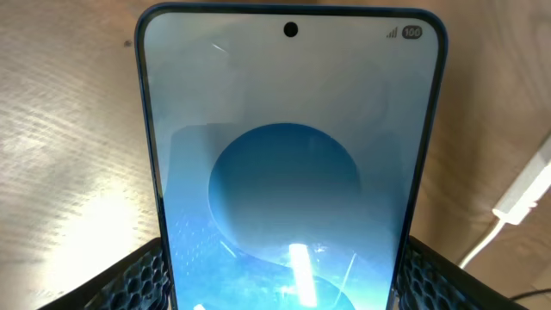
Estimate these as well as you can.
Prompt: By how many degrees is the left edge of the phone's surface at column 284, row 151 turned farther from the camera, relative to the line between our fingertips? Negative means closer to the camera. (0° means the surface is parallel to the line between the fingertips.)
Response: 1

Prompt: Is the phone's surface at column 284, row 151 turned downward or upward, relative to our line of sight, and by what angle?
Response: 18 degrees down

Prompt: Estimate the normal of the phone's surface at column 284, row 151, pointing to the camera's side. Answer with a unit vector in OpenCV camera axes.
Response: x=-0.03, y=0.32, z=-0.95

